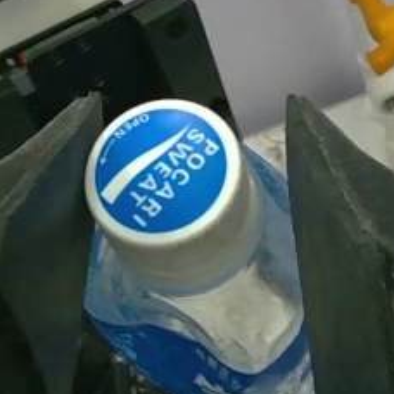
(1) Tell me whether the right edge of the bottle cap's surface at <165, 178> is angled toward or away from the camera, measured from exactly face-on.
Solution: Toward
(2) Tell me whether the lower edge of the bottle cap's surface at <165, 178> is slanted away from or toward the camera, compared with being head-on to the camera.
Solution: Toward
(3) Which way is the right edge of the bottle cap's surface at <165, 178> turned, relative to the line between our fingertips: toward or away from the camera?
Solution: Toward
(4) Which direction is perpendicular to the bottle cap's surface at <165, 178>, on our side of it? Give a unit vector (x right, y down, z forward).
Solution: x=-0.24, y=-0.28, z=-0.93
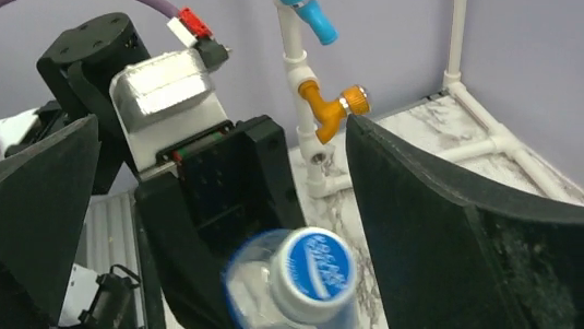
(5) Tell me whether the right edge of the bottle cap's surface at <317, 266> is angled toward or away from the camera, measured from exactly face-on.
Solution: Away
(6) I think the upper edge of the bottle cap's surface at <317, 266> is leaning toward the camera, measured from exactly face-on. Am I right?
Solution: No
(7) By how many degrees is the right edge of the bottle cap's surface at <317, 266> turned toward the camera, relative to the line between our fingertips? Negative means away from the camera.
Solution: -4
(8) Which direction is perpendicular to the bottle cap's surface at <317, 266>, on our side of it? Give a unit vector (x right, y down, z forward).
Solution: x=0.16, y=-0.37, z=-0.91
